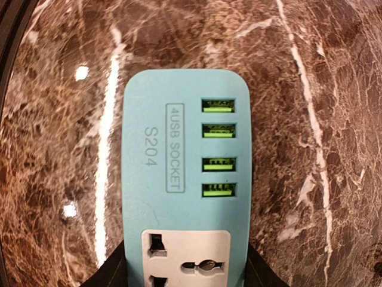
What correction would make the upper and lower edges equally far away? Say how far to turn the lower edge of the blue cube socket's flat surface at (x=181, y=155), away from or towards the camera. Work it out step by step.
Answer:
Normal (right, down, forward): (0.02, -0.08, -1.00)
Result: turn it away from the camera by 1 deg
